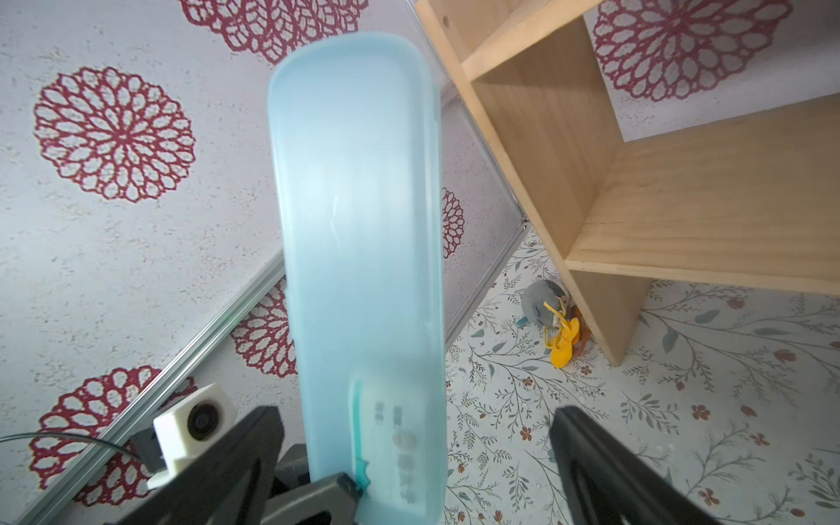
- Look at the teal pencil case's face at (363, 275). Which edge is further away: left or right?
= left
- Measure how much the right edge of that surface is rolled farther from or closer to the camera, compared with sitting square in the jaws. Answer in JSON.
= {"direction": "closer", "degrees": 14}
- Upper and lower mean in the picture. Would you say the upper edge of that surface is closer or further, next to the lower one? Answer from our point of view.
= closer
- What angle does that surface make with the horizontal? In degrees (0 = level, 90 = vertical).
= 64°
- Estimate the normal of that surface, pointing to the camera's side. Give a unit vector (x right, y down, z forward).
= (-0.24, 0.19, -0.95)
